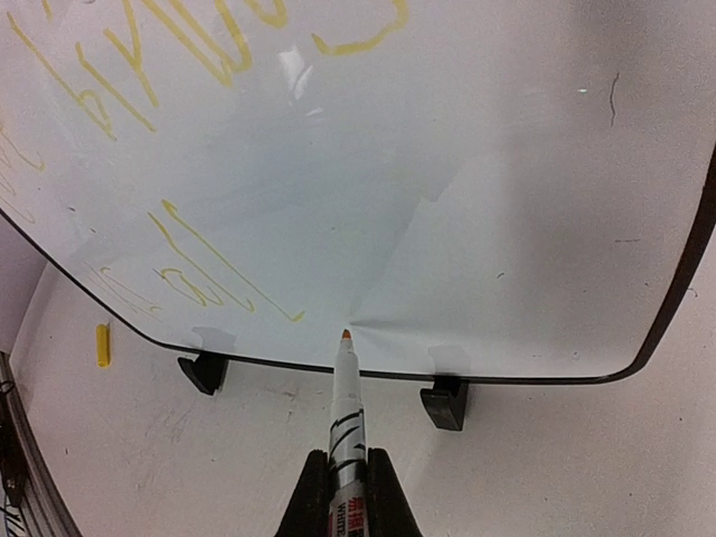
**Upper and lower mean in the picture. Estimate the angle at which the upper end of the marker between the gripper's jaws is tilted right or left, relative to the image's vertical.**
left by 1°

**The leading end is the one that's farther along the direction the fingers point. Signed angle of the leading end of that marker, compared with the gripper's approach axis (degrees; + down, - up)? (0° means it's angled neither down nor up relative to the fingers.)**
3

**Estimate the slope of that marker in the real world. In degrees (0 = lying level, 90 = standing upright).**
36°

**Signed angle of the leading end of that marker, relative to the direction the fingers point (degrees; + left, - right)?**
0

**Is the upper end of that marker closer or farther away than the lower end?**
farther away

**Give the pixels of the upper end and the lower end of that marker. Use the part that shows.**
(346, 330) and (348, 536)

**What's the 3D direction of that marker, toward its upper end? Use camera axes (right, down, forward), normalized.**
(-0.03, -0.40, 0.92)

